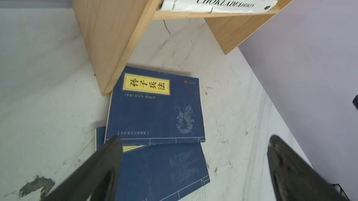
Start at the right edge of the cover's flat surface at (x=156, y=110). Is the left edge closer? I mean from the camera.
yes
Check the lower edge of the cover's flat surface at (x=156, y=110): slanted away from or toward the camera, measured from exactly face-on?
toward
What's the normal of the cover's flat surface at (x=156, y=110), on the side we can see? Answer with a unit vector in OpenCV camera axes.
[0.46, -0.33, -0.83]
